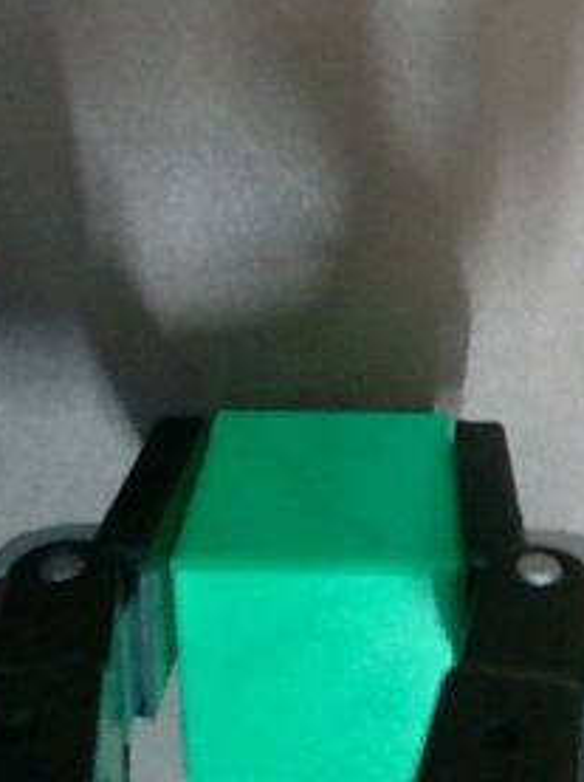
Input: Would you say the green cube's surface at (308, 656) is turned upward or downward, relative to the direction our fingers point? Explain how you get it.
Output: Normal (right, down, forward): (-0.05, 0.51, -0.86)
Fingers: (0.09, -0.33, 0.94)
Result: downward
